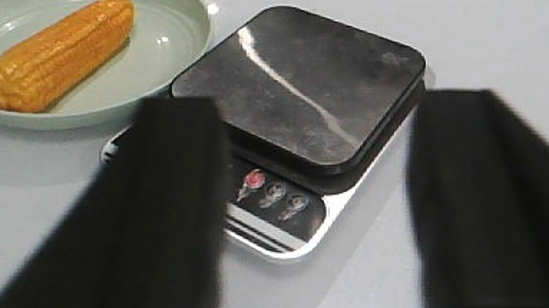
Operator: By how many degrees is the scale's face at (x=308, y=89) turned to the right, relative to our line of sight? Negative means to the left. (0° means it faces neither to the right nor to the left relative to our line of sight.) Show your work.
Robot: Normal (right, down, forward): (0.00, -0.75, -0.67)
Result: 3
